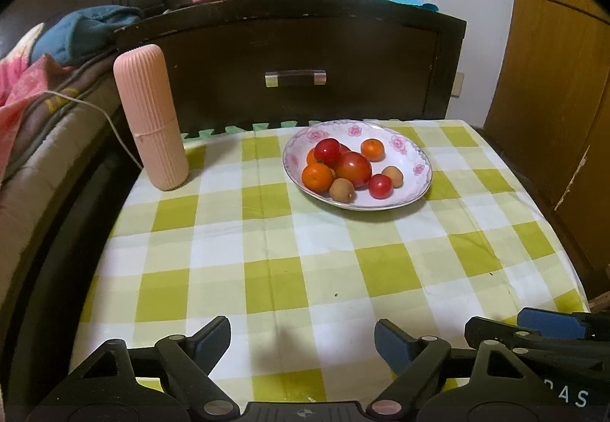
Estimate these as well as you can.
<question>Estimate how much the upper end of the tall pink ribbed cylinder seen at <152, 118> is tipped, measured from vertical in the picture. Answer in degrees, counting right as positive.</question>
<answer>-15</answer>
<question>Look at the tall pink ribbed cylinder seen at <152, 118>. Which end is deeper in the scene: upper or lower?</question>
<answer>Lower</answer>
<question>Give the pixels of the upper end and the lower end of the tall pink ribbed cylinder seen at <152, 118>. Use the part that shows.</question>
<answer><136, 48> and <174, 187></answer>
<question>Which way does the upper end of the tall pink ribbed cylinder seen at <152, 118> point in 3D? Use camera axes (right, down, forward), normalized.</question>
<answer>x=0.04, y=-0.71, z=-0.70</answer>
